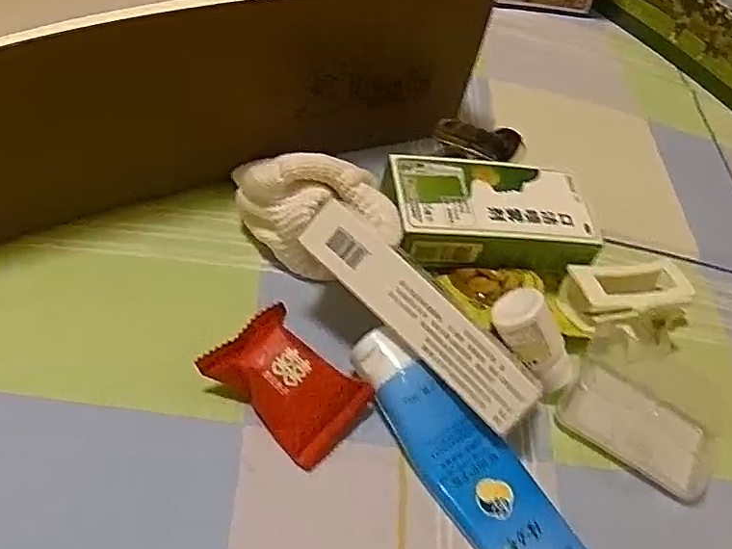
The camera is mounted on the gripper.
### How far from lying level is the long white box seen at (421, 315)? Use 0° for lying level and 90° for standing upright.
11°

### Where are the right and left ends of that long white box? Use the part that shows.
(524, 417) and (314, 217)

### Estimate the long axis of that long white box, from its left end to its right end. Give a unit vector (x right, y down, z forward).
x=0.72, y=0.67, z=-0.20

